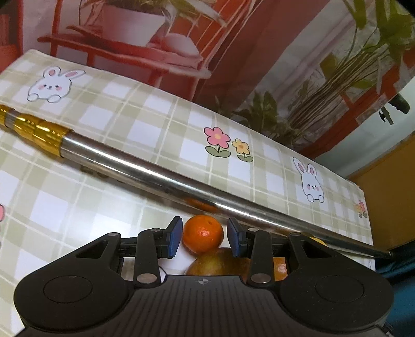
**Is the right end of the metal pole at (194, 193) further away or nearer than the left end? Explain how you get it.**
Ends: right (392, 255); left (3, 113)
Axis, left to right (right, down, forward): [0.89, 0.36, 0.26]
Result: further away

